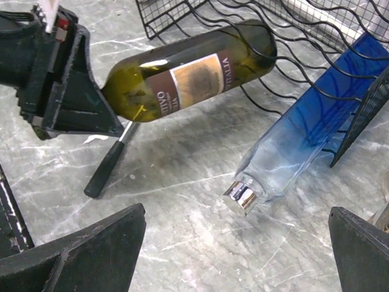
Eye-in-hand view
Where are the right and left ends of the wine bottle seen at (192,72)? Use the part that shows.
(274,40) and (109,105)
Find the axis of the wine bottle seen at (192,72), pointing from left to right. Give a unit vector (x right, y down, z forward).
(0.88, -0.43, 0.19)
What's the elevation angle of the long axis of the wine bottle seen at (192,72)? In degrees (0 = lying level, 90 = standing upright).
2°.
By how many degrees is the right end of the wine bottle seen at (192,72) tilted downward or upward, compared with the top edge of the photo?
Up by 22°.
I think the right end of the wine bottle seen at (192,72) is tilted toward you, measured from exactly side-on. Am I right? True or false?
False.
